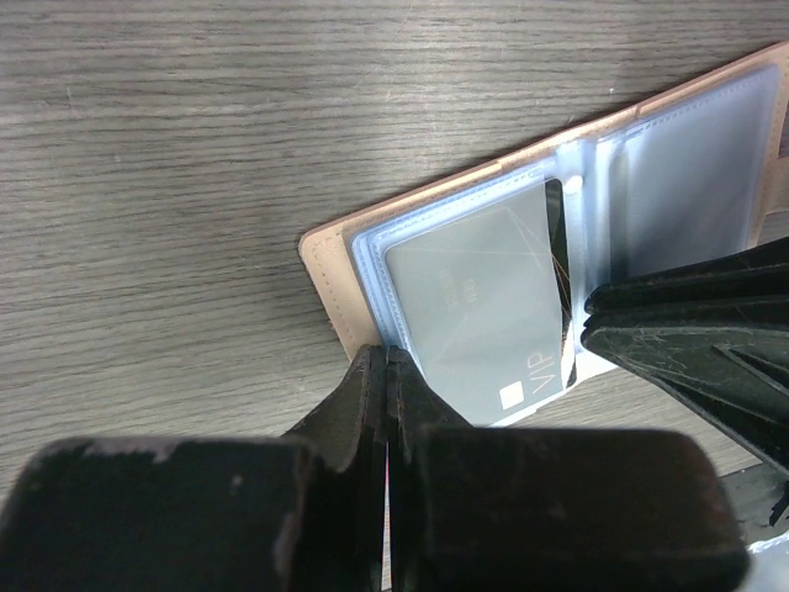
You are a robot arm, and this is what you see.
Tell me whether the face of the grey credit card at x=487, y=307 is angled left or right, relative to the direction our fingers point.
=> right
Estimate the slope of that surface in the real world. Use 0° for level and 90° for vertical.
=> 4 deg
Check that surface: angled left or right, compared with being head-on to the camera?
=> right
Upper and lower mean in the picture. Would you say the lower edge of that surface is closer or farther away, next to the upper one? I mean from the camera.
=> farther away
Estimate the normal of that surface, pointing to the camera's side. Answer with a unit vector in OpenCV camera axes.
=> (0.30, 0.45, -0.84)
